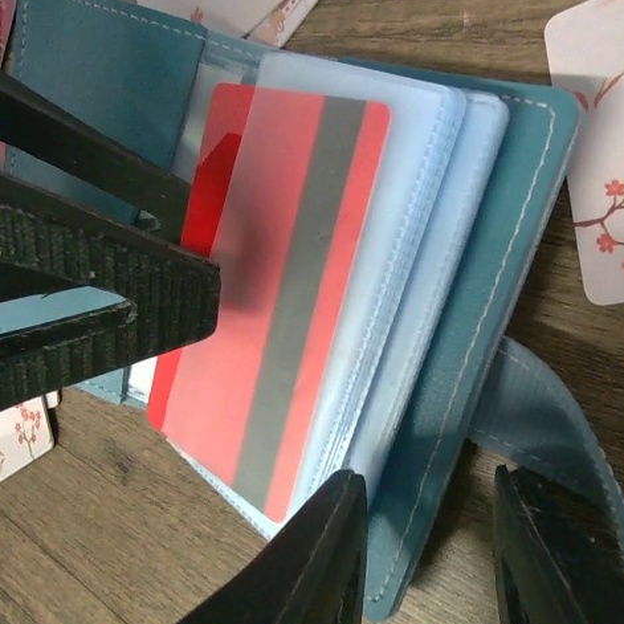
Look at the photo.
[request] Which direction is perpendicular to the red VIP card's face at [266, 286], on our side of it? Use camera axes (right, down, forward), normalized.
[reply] x=-0.69, y=-0.03, z=-0.73
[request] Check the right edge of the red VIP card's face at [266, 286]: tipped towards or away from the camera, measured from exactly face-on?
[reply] Towards the camera.
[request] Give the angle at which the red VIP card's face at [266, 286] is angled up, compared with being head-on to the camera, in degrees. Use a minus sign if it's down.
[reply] 6
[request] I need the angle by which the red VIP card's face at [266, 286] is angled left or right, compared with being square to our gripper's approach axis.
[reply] 34° left.
